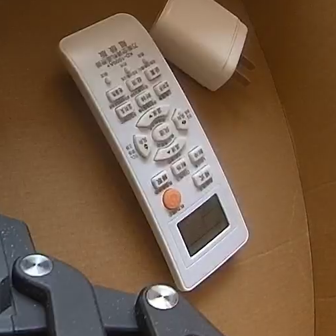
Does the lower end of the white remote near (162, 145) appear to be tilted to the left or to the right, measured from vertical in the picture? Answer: Right
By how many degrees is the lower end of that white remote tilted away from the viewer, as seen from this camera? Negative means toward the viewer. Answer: 5
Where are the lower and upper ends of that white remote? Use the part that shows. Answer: (217, 276) and (93, 20)
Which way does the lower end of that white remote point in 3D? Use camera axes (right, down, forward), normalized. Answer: x=0.45, y=0.88, z=0.13
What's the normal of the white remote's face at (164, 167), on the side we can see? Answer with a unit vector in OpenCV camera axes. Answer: x=0.51, y=-0.14, z=-0.85
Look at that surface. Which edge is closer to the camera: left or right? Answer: Left
